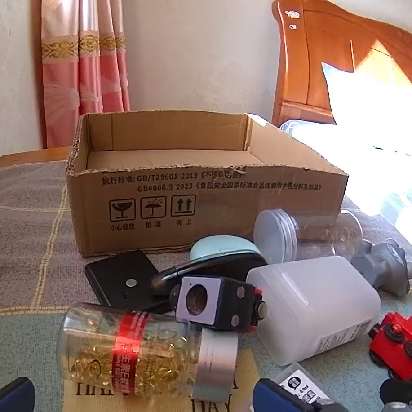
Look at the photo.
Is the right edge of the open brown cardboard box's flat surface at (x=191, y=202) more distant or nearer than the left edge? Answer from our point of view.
More distant.
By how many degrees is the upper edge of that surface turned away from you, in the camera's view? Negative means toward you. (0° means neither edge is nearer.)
-29
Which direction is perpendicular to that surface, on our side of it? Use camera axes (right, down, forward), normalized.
x=0.29, y=0.47, z=-0.83
